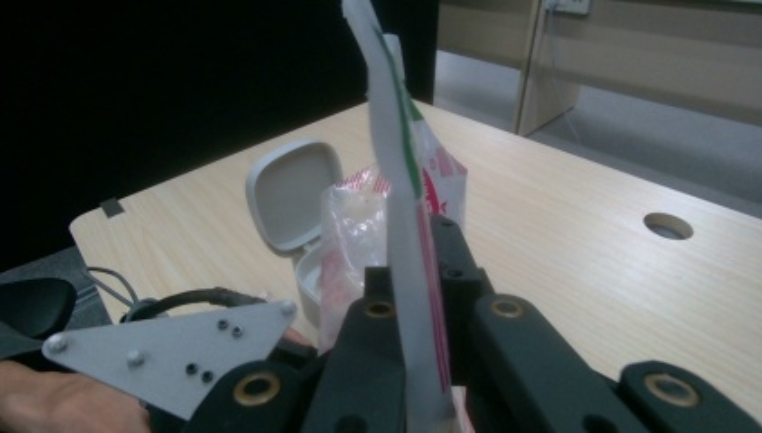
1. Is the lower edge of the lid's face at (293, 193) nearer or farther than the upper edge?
farther
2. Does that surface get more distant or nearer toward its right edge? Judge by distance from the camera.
more distant
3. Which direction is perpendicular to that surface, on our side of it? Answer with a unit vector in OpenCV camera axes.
[0.73, 0.40, -0.55]
